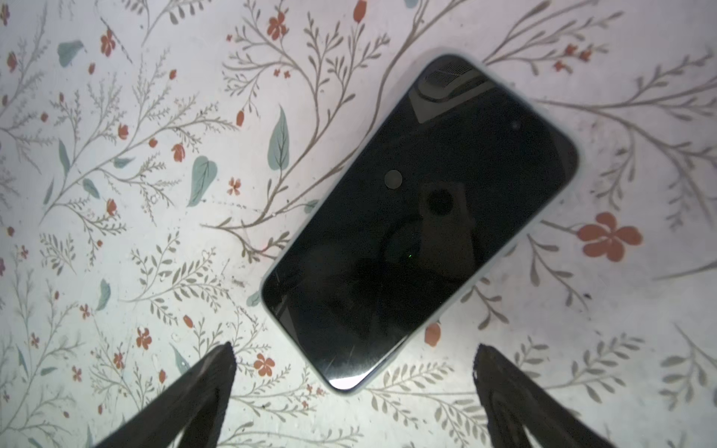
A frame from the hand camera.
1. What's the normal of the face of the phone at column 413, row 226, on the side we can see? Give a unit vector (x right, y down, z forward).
x=-0.31, y=0.07, z=-0.95
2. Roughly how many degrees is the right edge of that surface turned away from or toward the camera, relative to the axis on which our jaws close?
toward by 19 deg
